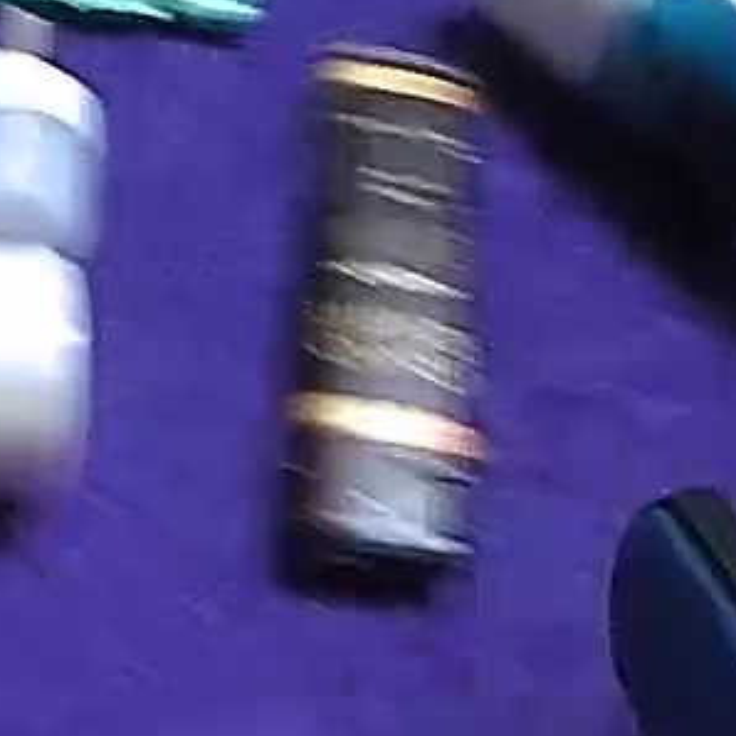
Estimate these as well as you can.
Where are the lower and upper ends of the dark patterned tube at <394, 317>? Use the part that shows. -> <369, 584> and <410, 49>
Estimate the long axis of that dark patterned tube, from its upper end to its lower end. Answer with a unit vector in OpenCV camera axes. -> x=-0.07, y=0.86, z=-0.50
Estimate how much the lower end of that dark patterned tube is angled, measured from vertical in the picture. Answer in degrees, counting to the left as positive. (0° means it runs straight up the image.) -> 4
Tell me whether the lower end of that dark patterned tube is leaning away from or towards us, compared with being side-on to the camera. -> Towards.
